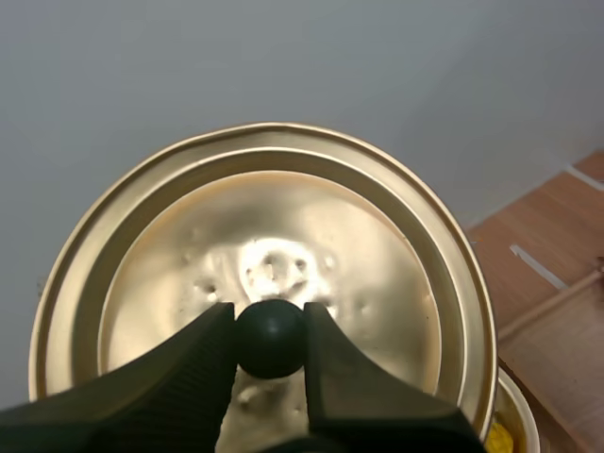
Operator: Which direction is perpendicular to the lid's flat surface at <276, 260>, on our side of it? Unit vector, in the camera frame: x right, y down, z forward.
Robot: x=0.02, y=-0.19, z=-0.98
